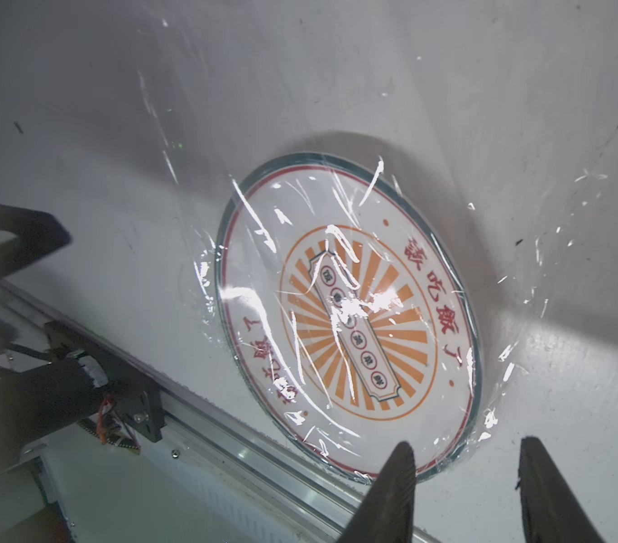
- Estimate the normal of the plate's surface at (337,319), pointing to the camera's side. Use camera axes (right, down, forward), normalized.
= x=-0.68, y=0.26, z=-0.68
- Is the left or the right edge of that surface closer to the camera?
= The right edge.
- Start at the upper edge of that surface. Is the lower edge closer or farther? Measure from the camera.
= Farther.
